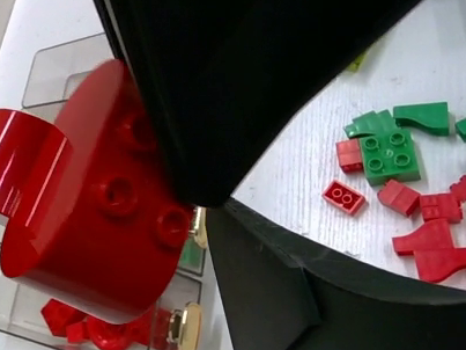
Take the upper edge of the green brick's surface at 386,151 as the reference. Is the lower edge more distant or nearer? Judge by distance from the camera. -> Nearer.
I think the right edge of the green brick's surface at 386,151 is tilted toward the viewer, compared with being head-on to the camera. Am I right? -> Yes.
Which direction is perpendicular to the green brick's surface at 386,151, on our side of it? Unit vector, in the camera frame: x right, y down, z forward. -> x=-0.40, y=-0.31, z=-0.86
